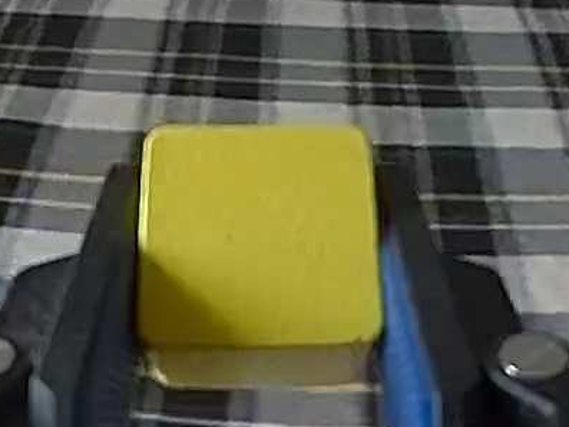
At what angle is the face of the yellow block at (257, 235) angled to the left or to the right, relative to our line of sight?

0°

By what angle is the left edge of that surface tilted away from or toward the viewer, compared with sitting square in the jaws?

away by 1°

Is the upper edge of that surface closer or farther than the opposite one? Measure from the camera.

farther

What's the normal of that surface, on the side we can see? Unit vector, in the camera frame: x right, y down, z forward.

[0.03, -0.34, -0.94]

